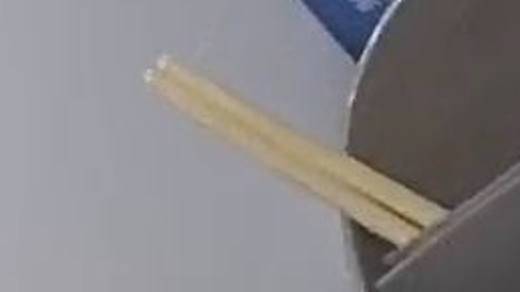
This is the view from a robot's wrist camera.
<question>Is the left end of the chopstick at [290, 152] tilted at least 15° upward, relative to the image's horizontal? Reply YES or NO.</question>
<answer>YES</answer>
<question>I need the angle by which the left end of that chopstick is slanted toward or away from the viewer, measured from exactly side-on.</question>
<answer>Toward the viewer by 10°.</answer>
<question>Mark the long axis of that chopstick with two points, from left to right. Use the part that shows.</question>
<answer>[149, 68] and [433, 236]</answer>
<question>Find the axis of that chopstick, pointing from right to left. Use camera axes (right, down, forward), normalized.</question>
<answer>x=-0.86, y=-0.49, z=-0.15</answer>
